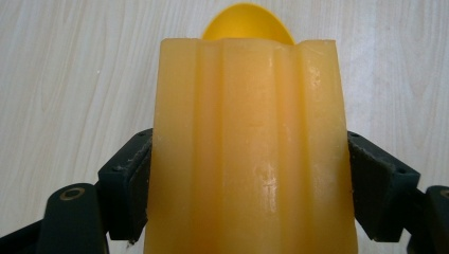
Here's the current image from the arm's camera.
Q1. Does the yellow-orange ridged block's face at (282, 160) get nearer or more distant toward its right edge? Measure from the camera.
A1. More distant.

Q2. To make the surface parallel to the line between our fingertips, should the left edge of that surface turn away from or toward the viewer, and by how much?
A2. Turn it 5° away from the viewer.

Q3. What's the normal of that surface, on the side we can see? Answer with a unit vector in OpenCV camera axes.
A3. x=0.09, y=-0.17, z=-0.98

